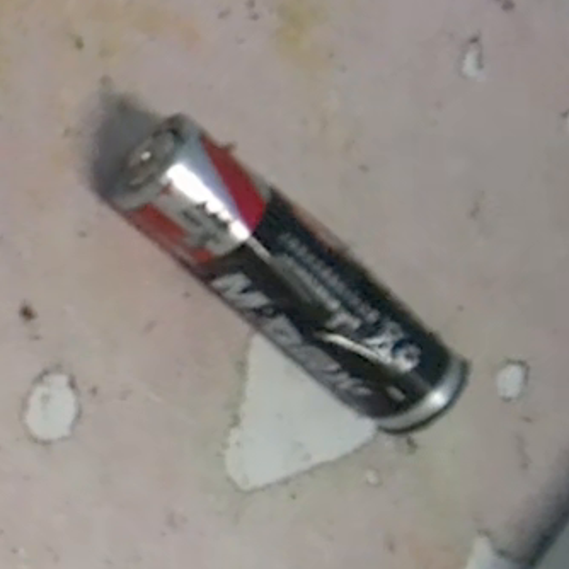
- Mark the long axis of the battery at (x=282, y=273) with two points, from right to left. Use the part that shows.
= (x=440, y=414) and (x=137, y=144)
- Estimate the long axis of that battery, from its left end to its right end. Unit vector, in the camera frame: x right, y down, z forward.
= (0.62, 0.60, 0.51)
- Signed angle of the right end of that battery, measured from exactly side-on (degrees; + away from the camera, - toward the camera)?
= 31
